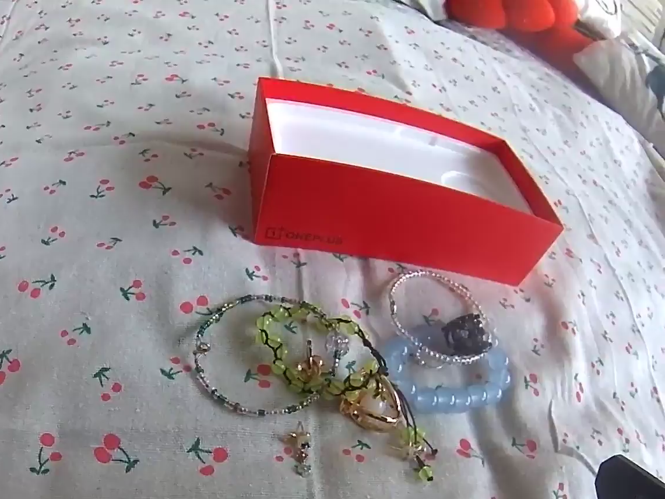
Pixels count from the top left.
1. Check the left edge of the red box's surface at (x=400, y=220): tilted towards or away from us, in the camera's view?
Towards us.
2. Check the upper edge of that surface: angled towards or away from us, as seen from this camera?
Towards us.
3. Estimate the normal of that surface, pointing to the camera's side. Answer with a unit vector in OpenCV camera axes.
x=0.13, y=0.70, z=-0.70
